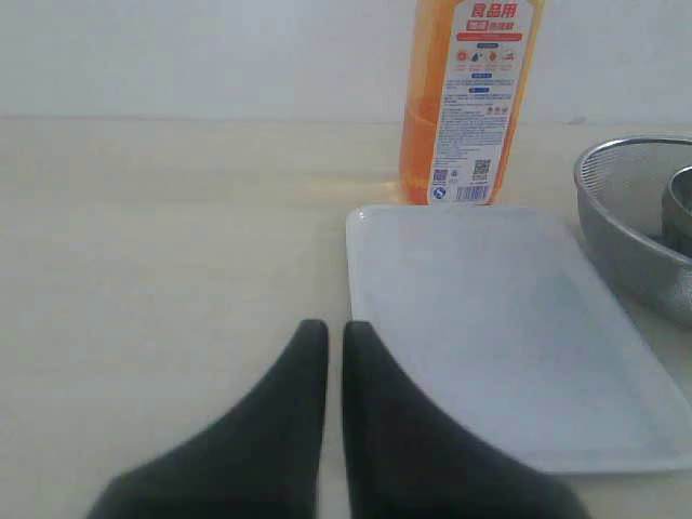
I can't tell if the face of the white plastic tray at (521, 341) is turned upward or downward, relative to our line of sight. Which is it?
Up
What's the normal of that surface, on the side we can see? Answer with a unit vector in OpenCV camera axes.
x=0.02, y=-0.79, z=-0.62
